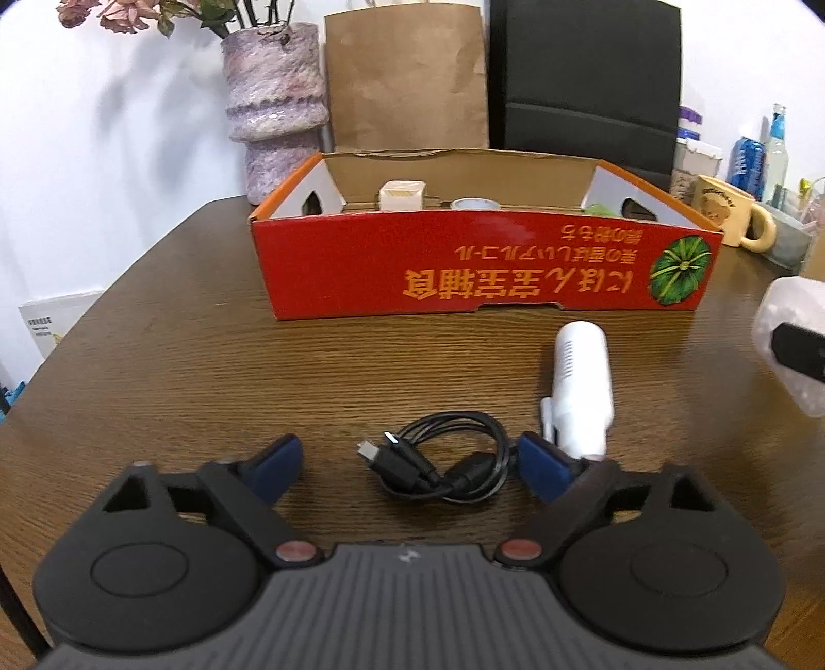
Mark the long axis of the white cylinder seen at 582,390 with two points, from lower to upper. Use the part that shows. 580,459 and 581,321
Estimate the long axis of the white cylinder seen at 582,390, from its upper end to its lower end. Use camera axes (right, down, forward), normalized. x=-0.30, y=0.65, z=-0.70
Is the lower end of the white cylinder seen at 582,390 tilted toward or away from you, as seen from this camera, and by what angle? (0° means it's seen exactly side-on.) toward by 43°
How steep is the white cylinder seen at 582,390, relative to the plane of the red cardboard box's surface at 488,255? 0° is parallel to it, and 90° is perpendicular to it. 70°
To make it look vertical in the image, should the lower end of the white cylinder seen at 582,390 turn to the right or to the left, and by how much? 0°
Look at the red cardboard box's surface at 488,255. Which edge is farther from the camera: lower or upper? lower
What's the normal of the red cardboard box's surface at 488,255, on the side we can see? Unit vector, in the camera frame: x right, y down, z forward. x=0.05, y=0.64, z=-0.77
